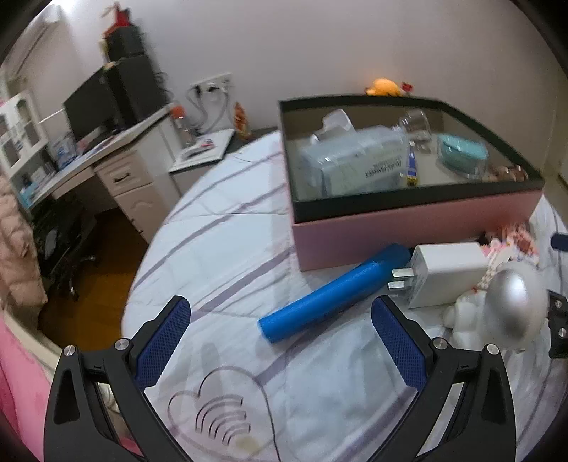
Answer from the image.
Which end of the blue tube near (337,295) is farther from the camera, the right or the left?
right
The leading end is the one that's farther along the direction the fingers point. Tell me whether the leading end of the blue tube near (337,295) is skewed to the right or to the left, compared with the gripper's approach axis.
right
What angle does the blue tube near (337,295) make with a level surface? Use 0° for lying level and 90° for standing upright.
2 degrees
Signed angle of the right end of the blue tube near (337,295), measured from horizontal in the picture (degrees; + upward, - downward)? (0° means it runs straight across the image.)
31
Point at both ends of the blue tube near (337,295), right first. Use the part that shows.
(407,248) and (263,334)
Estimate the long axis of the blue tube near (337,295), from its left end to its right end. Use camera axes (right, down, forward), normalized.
[0.89, -0.43, 0.18]
